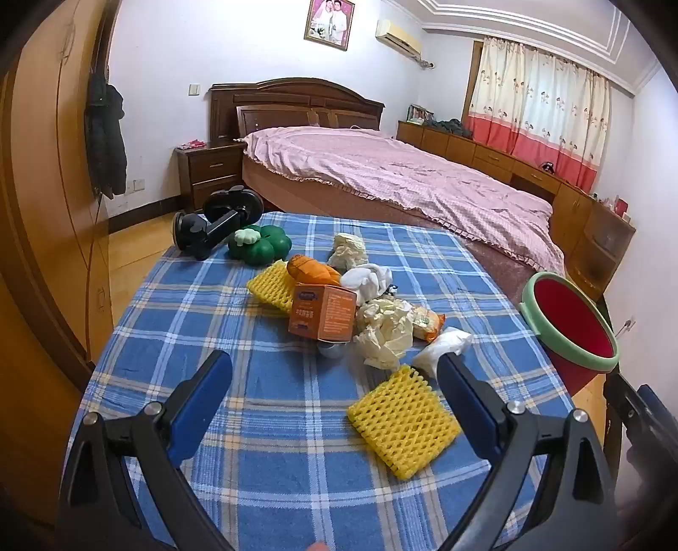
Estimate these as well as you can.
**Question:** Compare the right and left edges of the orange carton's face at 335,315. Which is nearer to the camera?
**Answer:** Left

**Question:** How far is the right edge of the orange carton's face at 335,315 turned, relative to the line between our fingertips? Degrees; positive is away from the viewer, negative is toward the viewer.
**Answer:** 43

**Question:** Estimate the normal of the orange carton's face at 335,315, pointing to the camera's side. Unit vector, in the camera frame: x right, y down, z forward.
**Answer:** [0.70, -0.02, -0.72]

